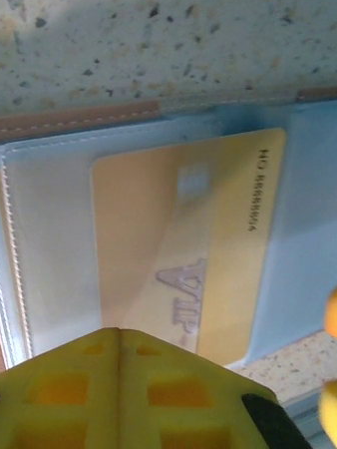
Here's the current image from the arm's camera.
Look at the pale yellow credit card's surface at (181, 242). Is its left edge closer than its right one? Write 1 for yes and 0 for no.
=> 1
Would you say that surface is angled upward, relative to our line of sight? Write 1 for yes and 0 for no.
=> 0
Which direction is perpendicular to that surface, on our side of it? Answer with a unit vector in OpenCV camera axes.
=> x=0.47, y=0.41, z=-0.78
